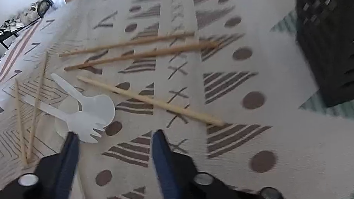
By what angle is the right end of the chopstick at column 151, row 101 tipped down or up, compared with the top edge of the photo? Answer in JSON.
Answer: {"direction": "down", "degrees": 18}
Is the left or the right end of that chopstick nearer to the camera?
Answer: The right end.
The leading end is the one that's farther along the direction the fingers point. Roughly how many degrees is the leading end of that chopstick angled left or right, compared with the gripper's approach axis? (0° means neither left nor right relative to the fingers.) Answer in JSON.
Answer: {"direction": "left", "degrees": 41}
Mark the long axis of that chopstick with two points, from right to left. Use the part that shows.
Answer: column 224, row 124 and column 77, row 77
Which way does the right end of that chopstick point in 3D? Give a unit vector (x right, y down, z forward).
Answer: x=0.83, y=0.24, z=-0.51
